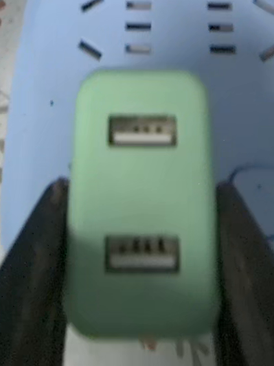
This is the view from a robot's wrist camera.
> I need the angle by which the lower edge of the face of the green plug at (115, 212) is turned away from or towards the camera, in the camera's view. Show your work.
Normal (right, down, forward): (-0.01, 0.02, -1.00)
Result: Away from the camera by 4 degrees.
